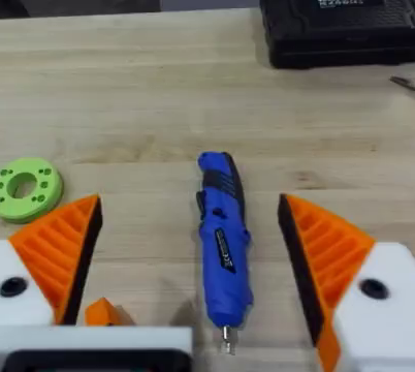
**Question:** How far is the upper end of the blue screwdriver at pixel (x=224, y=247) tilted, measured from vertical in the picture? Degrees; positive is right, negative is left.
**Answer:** -3

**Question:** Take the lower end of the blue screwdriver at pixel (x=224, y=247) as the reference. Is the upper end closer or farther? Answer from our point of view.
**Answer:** Farther

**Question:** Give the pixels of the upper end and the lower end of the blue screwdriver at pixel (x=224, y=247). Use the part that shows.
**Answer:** (x=218, y=151) and (x=230, y=353)

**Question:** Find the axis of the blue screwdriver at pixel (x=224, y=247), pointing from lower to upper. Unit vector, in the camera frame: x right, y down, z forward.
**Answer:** (-0.03, -0.86, 0.51)

